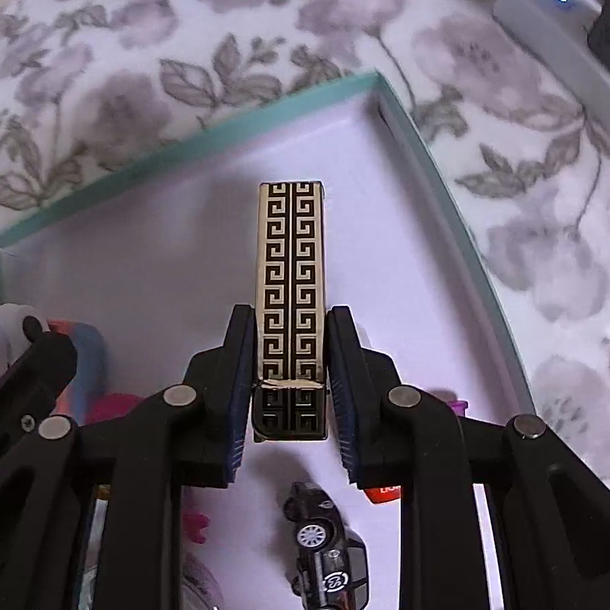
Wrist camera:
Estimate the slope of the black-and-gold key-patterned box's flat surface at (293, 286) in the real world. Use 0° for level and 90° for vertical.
9°
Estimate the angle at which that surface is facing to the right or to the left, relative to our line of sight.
3° left
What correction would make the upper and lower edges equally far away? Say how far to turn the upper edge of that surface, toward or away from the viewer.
turn it 16° toward the viewer
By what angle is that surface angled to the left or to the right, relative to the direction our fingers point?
6° left
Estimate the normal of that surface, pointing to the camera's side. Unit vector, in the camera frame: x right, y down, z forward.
[-0.03, -0.23, -0.97]
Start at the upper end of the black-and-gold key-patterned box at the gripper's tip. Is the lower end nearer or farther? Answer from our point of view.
nearer
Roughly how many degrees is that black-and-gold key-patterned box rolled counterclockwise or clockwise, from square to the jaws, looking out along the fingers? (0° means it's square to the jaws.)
2° CW
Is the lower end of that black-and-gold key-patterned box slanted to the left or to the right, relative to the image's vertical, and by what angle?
1° left
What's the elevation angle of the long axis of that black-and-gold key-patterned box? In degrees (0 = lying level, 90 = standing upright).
6°
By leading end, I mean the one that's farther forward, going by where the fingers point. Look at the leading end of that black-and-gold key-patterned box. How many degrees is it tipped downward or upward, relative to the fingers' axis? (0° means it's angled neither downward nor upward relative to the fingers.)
51° up
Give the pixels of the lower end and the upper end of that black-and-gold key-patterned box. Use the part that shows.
(287, 440) and (293, 181)
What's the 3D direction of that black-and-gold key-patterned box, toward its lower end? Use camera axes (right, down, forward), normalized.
[-0.01, 0.98, -0.20]
